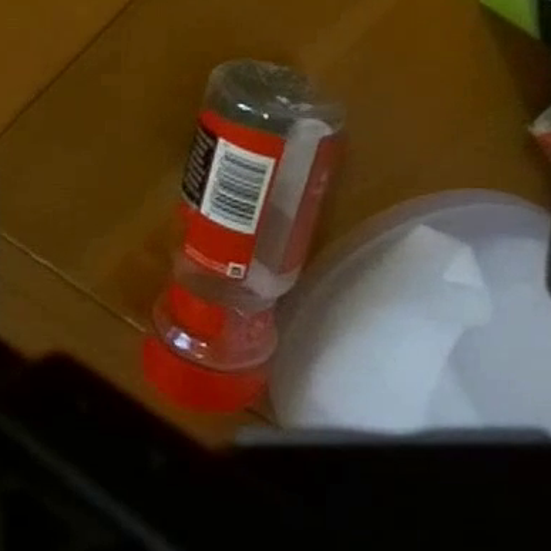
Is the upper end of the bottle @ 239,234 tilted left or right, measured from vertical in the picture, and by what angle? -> 16 deg right
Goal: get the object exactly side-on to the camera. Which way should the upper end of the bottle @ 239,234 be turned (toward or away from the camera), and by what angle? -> Turn it 35 deg away from the camera
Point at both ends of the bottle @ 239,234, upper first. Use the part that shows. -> 288,68 and 189,408
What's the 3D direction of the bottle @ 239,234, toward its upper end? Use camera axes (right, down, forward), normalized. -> (0.26, -0.78, -0.57)
